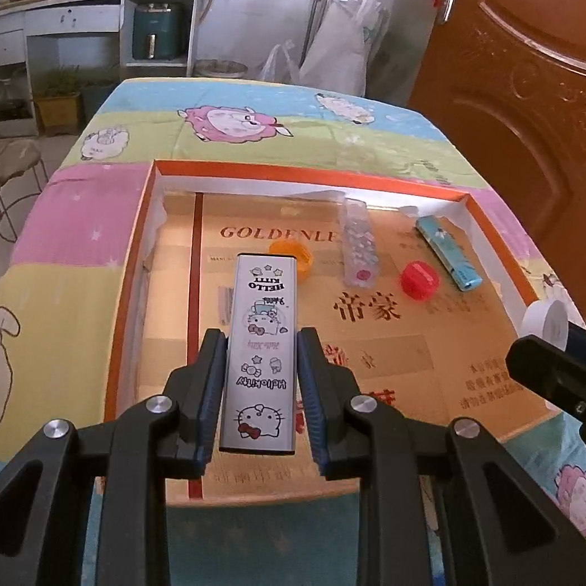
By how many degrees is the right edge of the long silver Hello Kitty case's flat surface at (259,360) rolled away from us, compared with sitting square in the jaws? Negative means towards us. 2
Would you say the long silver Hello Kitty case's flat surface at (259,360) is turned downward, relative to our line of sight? No
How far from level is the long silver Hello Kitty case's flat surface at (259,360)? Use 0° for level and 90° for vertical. 12 deg
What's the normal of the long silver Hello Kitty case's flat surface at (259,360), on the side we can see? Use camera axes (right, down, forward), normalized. x=0.12, y=-0.47, z=-0.87
